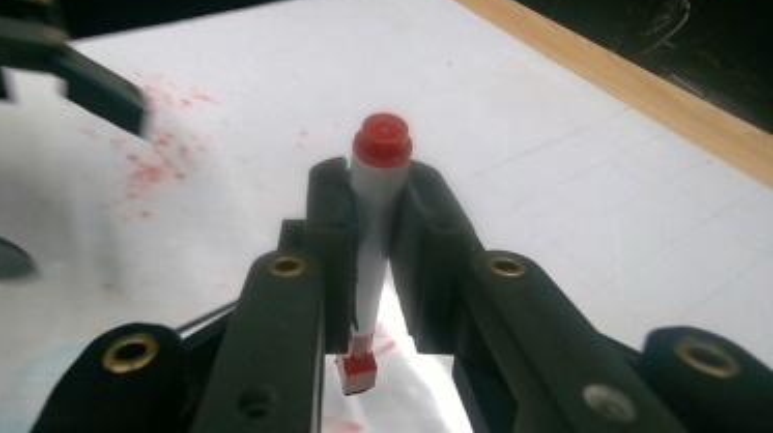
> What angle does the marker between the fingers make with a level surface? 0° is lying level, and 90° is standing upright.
83 degrees
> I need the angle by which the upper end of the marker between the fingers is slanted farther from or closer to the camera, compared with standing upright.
7 degrees farther from the camera
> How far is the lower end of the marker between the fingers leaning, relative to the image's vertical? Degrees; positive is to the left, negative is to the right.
6
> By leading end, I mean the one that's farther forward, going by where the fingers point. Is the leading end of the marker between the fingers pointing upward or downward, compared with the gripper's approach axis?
downward
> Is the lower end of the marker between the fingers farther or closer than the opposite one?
farther
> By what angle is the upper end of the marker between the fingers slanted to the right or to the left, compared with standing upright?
3 degrees to the left
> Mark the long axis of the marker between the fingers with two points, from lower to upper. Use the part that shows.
(358, 394) and (386, 114)
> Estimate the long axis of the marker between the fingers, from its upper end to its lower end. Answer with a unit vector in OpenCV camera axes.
[-0.09, 0.74, 0.67]
